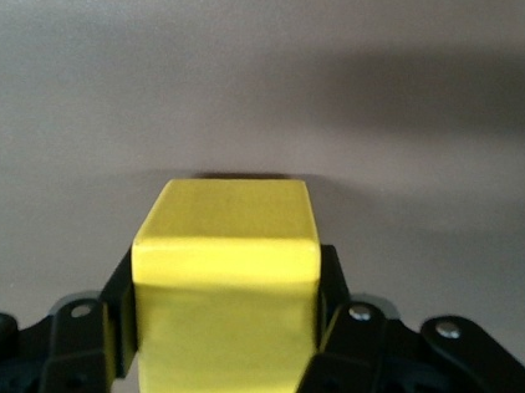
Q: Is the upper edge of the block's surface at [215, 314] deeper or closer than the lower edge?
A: Closer.
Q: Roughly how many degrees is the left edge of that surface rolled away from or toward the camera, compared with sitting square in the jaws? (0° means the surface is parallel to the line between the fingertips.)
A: 1° toward.
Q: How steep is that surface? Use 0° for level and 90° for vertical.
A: 3°.
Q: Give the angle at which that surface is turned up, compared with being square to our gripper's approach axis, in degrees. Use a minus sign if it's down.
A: -1
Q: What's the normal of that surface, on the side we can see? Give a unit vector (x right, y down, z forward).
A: [0.01, 0.33, -0.94]
